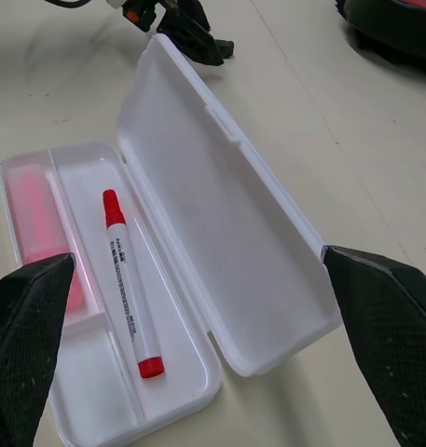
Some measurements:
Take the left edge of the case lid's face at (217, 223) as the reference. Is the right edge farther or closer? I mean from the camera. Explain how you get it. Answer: Normal (right, down, forward): [-0.81, 0.12, -0.57]
Result: closer
